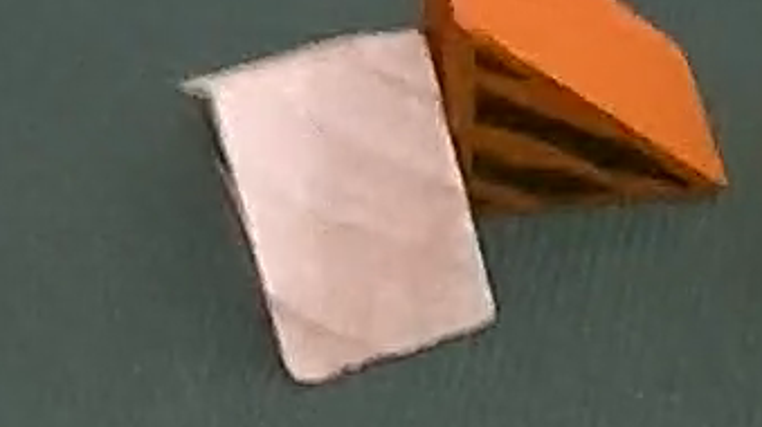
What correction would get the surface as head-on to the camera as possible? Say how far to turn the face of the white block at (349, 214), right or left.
turn it 13° left
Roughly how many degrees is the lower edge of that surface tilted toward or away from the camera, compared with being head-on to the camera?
3° away from the camera
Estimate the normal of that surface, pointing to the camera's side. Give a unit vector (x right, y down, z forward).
x=0.25, y=0.06, z=-0.97
